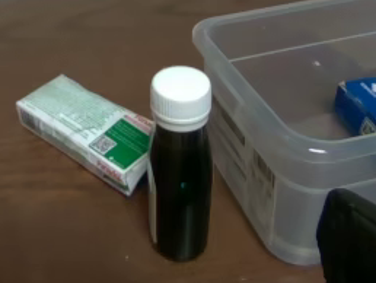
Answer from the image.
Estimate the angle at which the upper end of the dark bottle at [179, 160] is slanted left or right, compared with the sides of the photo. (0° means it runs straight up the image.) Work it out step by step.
Ends: upper [179, 67]; lower [179, 260]
Result: 0°
